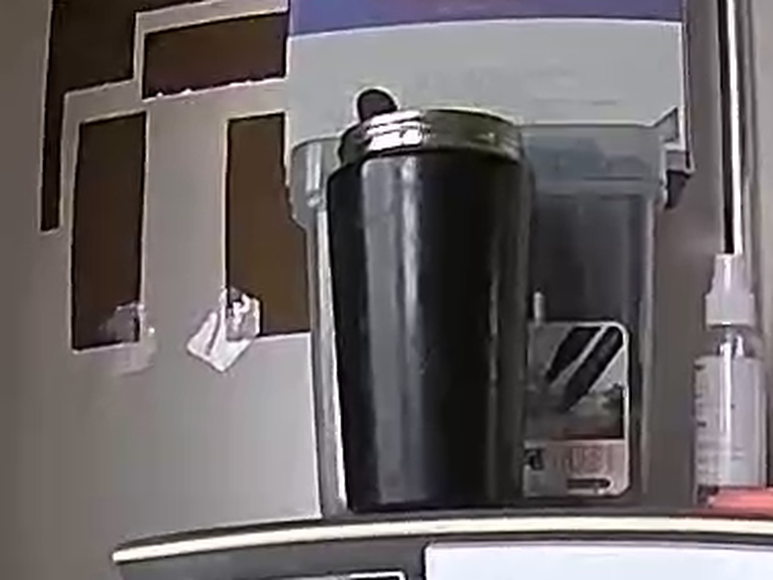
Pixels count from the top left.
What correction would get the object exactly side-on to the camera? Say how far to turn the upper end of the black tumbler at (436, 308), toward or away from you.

turn it toward me by 8 degrees

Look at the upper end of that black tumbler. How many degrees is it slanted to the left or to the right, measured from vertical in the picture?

0 degrees

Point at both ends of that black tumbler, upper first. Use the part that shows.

(438, 110) and (436, 509)

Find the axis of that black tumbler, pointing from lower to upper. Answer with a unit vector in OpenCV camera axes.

[-0.02, -0.99, 0.16]

